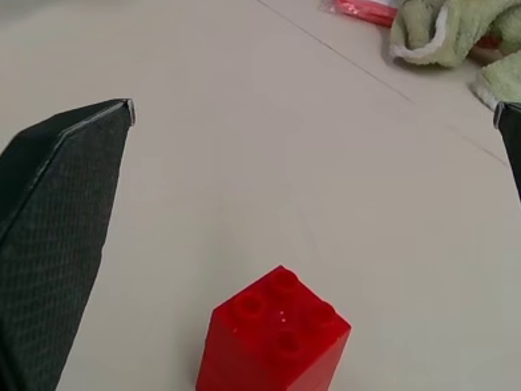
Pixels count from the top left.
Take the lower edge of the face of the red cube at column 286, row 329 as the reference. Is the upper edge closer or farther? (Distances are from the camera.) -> Farther
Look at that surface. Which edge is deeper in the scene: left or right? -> Right
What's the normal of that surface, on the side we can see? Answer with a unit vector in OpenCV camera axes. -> x=0.13, y=-0.73, z=-0.67
